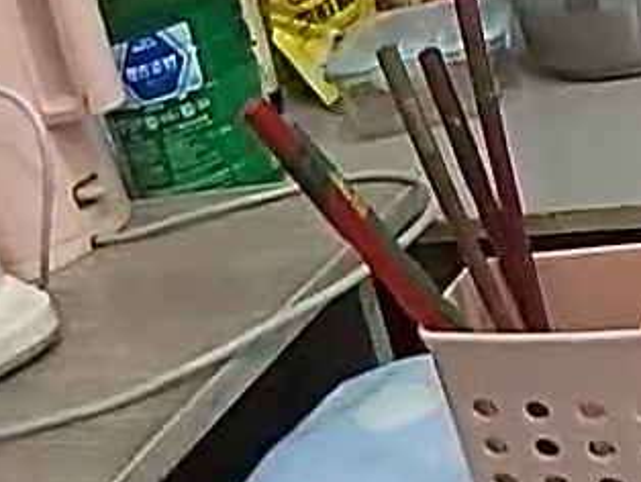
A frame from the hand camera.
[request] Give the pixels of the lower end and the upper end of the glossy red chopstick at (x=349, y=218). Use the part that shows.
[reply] (x=449, y=337) and (x=252, y=98)
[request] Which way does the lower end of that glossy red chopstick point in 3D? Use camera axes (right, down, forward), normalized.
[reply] x=0.60, y=0.68, z=0.41
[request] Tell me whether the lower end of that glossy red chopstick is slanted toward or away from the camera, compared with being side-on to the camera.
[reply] away
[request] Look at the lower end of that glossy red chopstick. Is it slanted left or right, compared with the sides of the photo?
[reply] right
